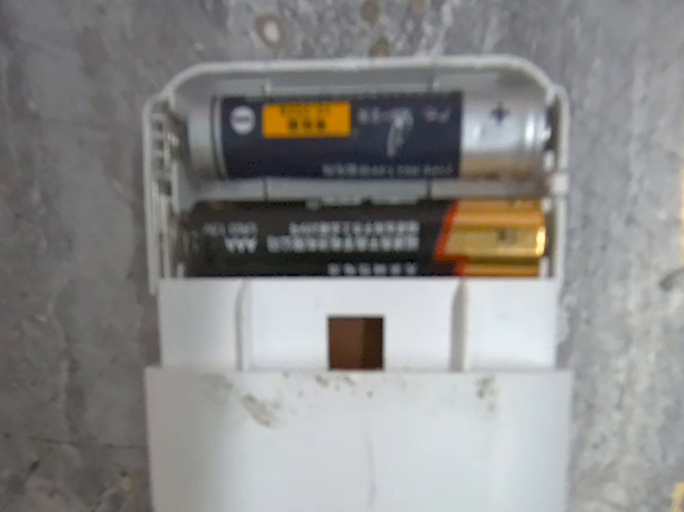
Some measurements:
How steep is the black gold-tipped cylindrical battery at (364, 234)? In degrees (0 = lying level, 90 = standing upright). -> 1°
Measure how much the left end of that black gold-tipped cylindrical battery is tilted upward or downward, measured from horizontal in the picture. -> down by 2°
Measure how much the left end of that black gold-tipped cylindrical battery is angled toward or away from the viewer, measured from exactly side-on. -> away by 1°
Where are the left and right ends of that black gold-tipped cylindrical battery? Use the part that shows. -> (182, 239) and (547, 229)
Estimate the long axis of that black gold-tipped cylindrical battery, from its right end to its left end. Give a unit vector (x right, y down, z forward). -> (-1.00, 0.03, 0.06)
